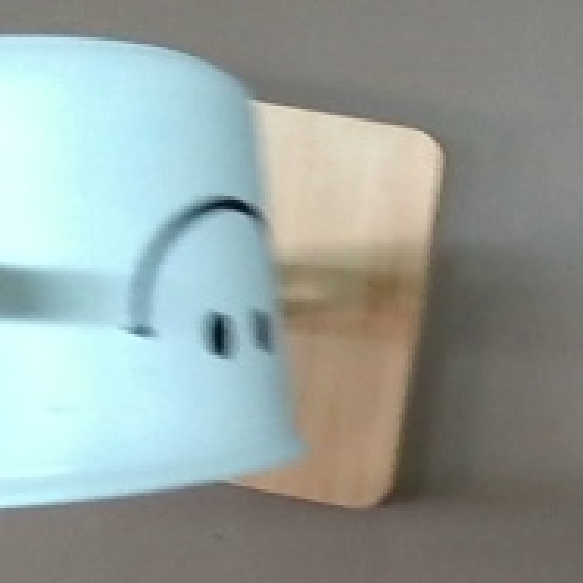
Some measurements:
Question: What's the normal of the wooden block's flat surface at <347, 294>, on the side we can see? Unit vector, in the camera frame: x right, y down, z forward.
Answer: (-0.34, -0.01, -0.94)

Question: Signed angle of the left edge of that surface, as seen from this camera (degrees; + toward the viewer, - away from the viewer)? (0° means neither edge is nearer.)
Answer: -17

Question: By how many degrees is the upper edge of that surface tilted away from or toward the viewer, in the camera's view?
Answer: 1° away

